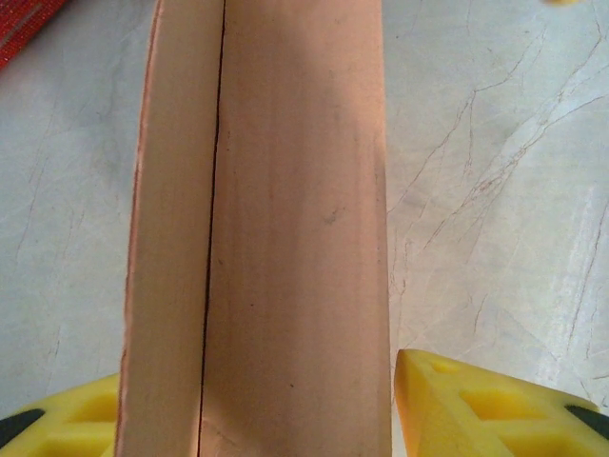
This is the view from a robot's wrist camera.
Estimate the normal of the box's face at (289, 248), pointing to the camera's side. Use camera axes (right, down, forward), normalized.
[-0.03, -0.18, -0.98]
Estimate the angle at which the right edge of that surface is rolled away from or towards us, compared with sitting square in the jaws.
Towards us by 2°
